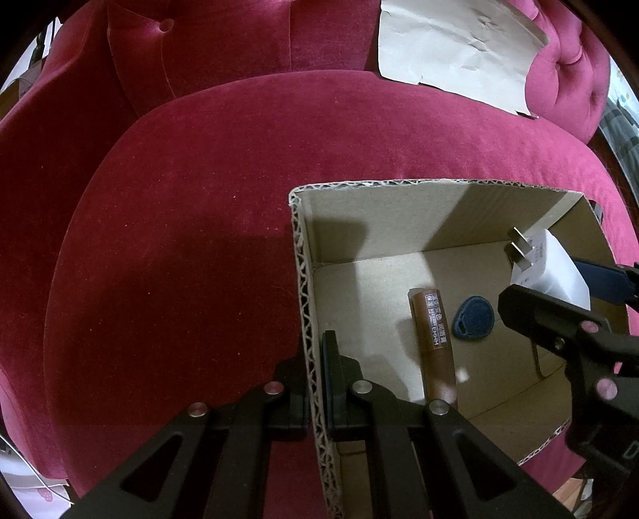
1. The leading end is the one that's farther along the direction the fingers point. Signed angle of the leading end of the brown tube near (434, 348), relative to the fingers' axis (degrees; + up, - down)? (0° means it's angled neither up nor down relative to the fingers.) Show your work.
Ends: upper (422, 285); lower (441, 412)
Axis, lower to upper (right, down, forward): (-0.12, -0.92, 0.36)
Fingers: (-0.02, -0.20, 0.98)
Result: 57
